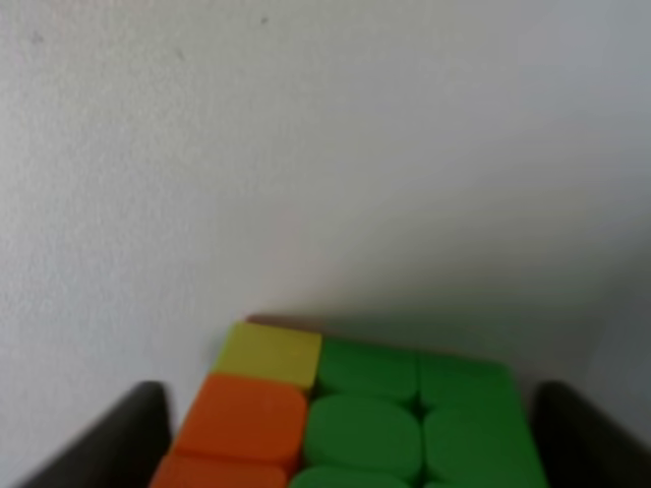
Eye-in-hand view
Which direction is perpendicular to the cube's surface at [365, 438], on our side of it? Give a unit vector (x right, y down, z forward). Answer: [0.11, -0.90, -0.41]
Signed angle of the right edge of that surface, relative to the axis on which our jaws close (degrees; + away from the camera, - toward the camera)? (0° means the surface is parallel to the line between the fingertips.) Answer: 5
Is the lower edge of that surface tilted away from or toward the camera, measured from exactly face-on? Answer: toward
